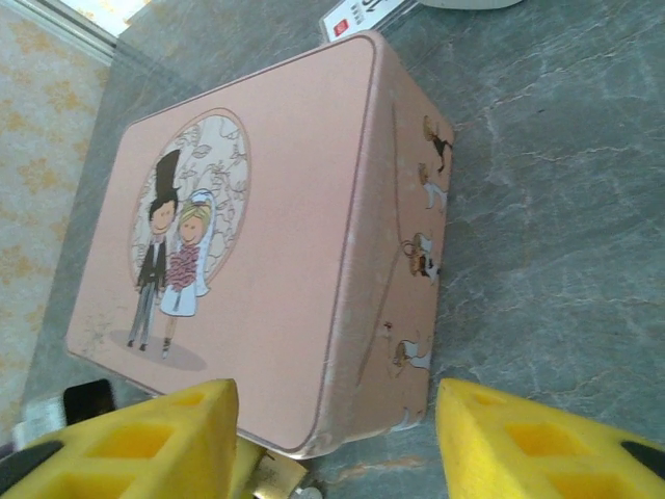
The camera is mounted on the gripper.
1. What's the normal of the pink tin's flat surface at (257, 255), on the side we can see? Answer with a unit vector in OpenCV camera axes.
(-0.60, -0.23, -0.76)
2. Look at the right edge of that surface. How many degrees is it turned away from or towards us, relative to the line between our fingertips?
36 degrees towards
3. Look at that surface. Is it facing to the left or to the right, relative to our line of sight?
Left
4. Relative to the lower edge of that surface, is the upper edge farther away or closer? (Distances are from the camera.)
Farther away
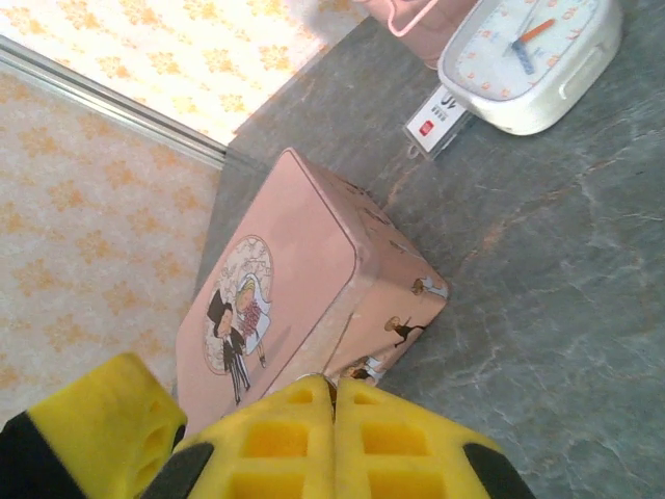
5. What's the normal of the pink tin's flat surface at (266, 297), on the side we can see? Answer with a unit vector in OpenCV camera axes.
(-0.77, -0.29, -0.57)
